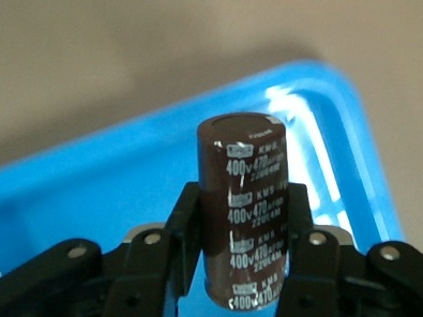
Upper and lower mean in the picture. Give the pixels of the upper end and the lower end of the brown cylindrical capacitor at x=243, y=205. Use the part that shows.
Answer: x=240, y=113 and x=248, y=309
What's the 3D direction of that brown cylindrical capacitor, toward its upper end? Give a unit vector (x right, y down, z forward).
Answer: [-0.06, -0.93, -0.36]
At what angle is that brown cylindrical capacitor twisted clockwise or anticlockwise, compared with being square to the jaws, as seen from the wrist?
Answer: 0°.
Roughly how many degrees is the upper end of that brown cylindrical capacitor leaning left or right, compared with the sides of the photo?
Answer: 2° left.
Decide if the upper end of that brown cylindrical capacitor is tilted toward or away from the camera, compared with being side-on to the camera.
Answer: Toward.
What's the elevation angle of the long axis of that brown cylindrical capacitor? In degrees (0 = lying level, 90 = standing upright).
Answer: 4°.
